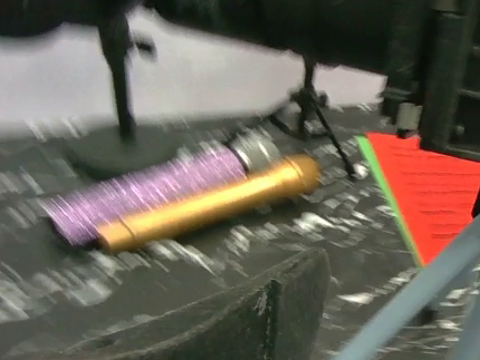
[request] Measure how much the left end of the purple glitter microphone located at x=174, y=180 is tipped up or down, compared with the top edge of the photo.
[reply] down by 19 degrees
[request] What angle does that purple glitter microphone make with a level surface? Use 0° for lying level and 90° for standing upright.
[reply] 2 degrees
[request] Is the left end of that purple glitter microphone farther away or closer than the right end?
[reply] closer
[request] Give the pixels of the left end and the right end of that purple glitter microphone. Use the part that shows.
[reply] x=51, y=222 and x=275, y=146
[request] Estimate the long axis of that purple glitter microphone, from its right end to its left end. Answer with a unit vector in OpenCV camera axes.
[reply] x=-0.82, y=0.34, z=-0.46
